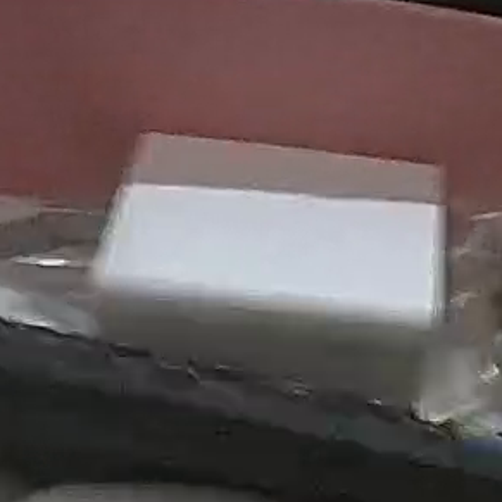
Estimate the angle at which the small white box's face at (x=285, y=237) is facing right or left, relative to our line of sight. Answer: right by 6°
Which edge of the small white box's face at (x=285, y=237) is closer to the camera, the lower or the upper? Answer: lower
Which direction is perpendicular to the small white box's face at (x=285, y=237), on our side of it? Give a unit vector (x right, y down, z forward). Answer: (0.04, -0.73, -0.69)
